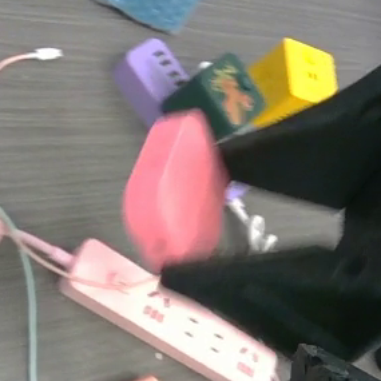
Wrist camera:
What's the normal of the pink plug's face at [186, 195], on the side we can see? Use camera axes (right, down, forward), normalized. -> x=0.88, y=-0.10, z=-0.46
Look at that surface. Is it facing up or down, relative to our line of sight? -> Up.
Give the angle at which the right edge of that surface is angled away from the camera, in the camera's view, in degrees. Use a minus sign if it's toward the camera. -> 62
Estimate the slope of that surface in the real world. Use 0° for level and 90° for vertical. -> 27°.
